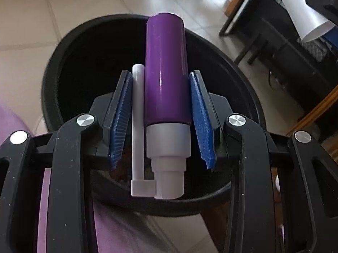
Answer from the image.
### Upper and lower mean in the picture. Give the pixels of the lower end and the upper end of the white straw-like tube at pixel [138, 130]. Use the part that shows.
[140, 196] and [138, 63]

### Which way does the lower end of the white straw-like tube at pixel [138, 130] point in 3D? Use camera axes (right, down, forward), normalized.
x=0.06, y=0.99, z=-0.14

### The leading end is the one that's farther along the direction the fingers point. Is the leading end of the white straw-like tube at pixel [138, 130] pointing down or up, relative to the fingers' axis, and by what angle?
up by 41°

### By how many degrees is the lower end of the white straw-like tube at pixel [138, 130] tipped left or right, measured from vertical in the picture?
right by 1°

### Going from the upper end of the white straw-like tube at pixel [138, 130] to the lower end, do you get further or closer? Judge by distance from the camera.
closer

